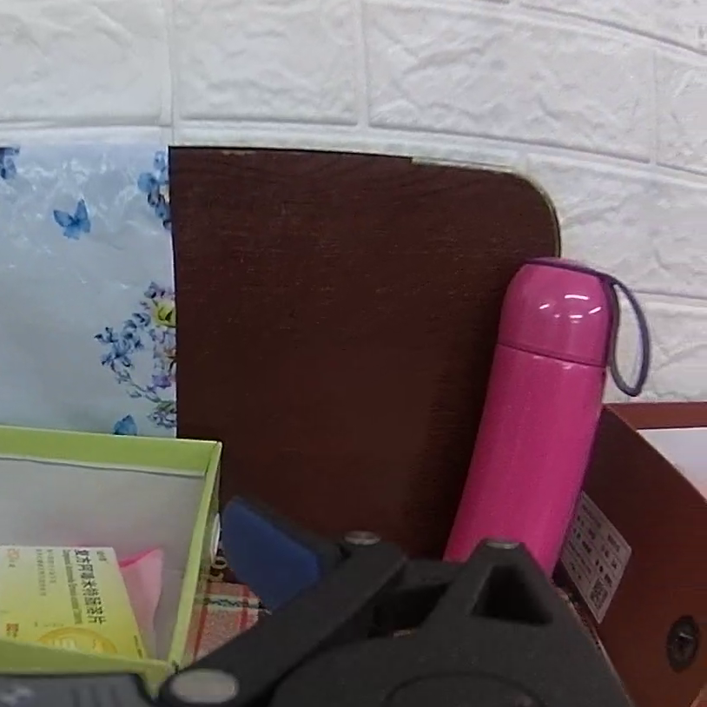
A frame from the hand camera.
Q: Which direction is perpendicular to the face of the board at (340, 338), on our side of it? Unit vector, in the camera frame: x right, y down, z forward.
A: (0.16, 0.27, -0.95)
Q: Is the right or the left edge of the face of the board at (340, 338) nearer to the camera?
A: Left.
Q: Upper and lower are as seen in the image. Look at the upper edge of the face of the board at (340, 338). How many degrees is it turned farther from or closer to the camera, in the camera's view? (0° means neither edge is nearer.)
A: Closer by 15 degrees.
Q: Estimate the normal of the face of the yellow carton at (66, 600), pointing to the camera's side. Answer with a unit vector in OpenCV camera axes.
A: (0.15, -0.98, -0.15)
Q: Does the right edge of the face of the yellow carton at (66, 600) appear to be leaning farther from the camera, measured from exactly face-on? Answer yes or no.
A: Yes.
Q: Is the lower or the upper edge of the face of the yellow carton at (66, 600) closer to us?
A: Lower.
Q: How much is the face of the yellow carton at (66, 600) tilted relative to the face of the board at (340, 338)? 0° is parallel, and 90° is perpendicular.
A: 84 degrees.
